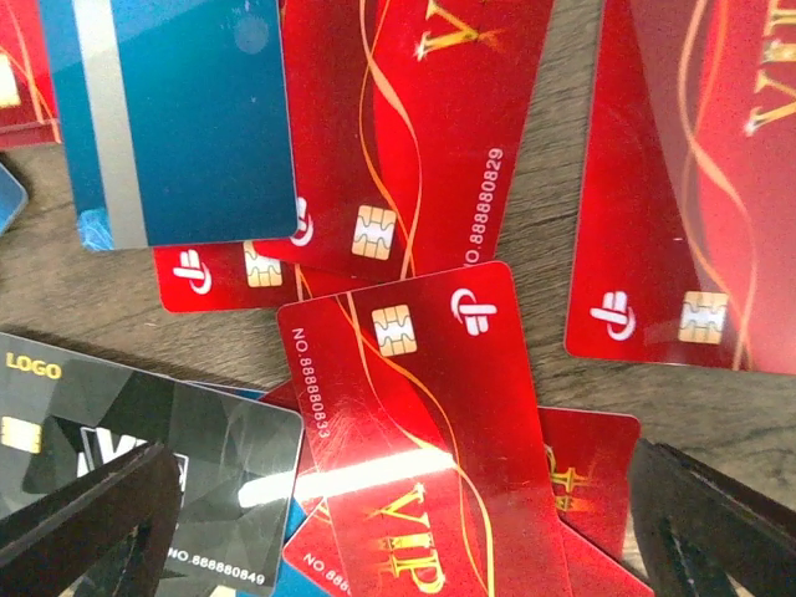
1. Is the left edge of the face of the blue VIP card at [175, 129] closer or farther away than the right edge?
Farther away.
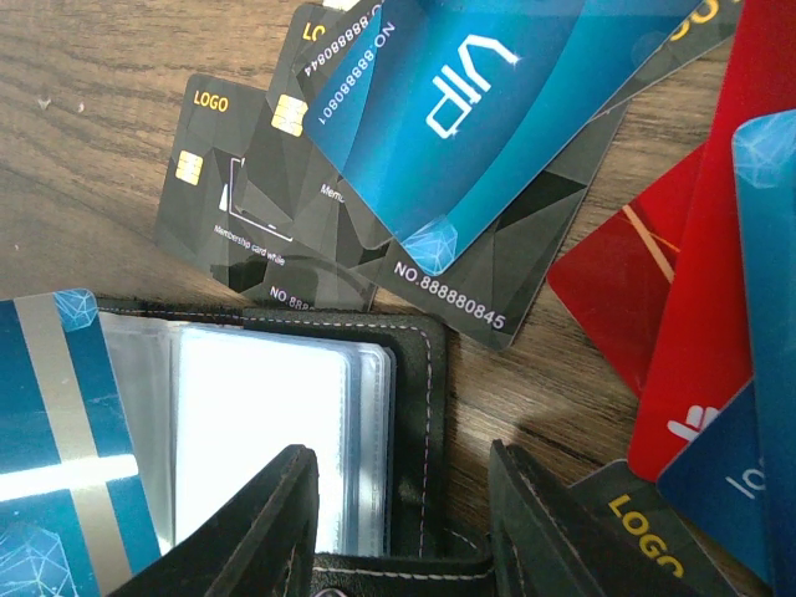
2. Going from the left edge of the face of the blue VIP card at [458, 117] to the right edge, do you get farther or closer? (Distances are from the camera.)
Closer.
